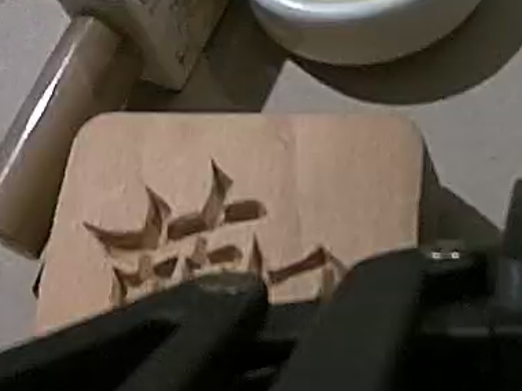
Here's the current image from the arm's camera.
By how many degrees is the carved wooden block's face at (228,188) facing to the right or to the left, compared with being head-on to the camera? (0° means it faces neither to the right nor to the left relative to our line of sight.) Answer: 21° to the left
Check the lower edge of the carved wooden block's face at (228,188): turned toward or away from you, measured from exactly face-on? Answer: toward me
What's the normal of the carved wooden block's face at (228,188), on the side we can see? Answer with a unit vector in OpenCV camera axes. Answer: [-0.30, -0.42, -0.85]
